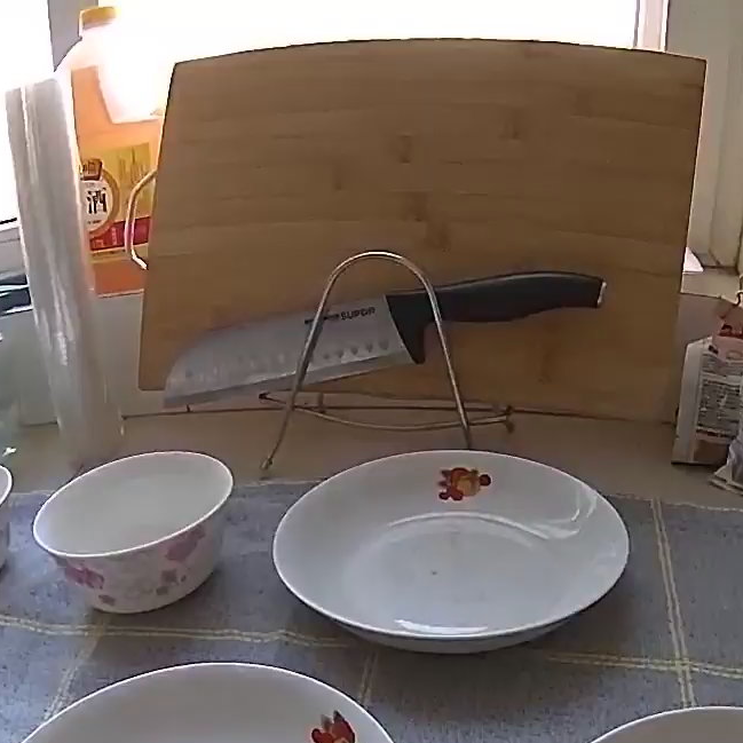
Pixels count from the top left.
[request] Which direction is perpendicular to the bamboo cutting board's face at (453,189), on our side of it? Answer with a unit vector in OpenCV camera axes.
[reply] x=-0.28, y=-0.01, z=-0.96
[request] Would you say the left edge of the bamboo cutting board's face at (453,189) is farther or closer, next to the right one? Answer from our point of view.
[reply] Farther.
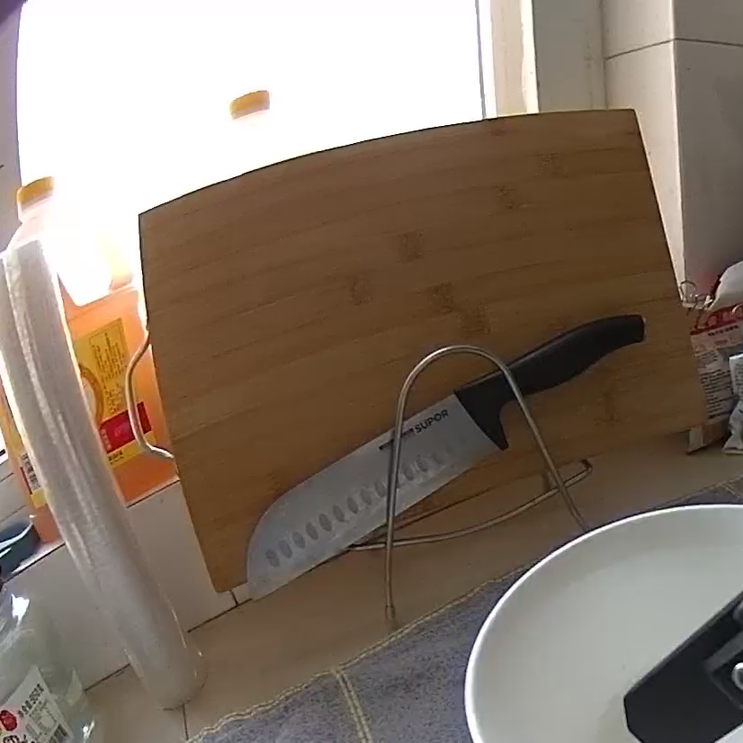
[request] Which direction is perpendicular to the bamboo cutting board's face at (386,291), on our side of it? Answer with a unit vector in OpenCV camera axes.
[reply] x=0.04, y=-0.16, z=-0.99
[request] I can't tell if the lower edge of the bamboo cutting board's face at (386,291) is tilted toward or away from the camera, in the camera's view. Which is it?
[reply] Toward.
